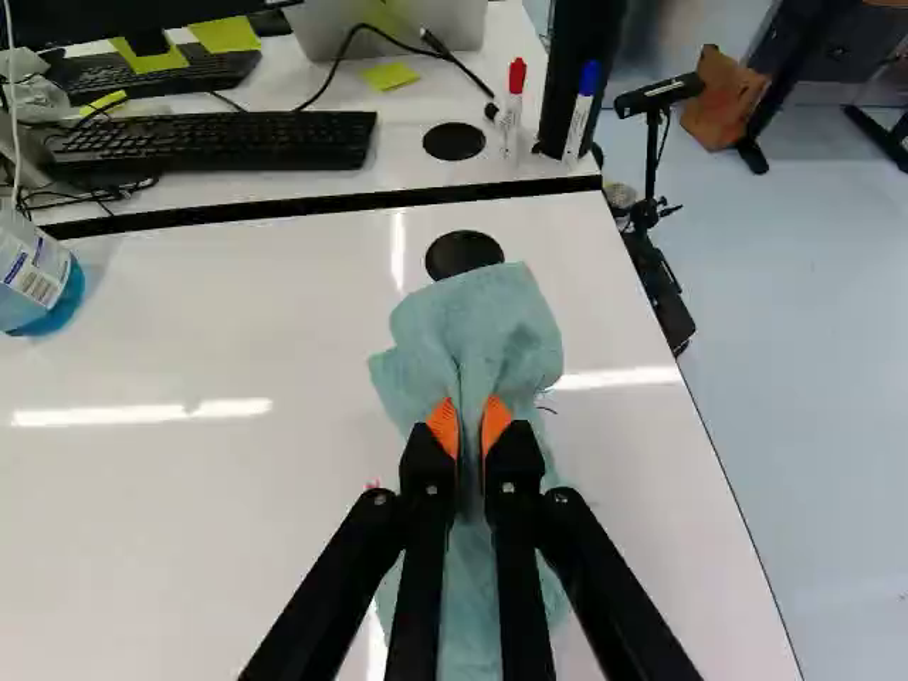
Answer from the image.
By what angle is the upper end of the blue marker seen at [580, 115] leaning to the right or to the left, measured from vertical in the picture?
right by 15°
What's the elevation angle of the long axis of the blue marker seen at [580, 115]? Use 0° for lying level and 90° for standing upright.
89°
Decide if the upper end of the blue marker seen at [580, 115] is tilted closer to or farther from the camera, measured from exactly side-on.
closer
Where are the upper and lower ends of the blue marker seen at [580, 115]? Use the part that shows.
[594, 61] and [567, 163]
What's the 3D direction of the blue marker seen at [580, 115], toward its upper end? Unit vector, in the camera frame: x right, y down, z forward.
[-0.04, -0.50, -0.87]
